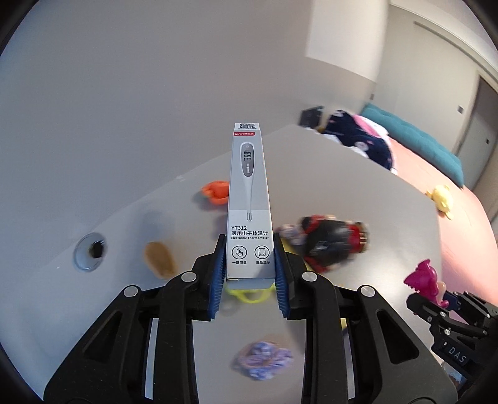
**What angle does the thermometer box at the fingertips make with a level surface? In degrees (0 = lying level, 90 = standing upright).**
8°

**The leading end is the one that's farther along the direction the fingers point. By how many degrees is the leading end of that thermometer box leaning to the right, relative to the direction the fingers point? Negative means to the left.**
-1

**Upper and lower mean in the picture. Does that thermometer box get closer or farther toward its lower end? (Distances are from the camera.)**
Closer

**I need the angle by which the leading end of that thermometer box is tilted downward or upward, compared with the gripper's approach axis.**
36° up

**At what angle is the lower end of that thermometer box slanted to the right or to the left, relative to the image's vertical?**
1° right

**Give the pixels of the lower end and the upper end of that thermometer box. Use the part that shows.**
(249, 289) and (247, 123)

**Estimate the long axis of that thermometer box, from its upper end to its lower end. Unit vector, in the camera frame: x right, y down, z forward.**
x=0.01, y=0.80, z=-0.60

